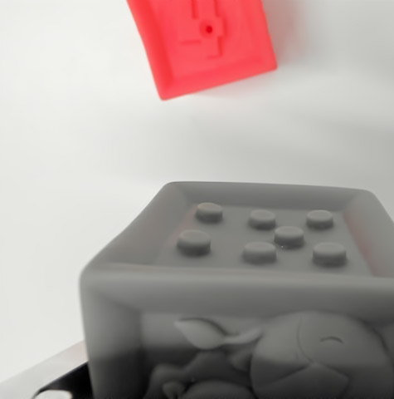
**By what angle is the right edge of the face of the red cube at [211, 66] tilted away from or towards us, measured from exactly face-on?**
6 degrees towards

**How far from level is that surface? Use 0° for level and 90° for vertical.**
3 degrees

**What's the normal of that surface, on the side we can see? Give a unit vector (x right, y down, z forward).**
(-0.13, 0.24, -0.96)

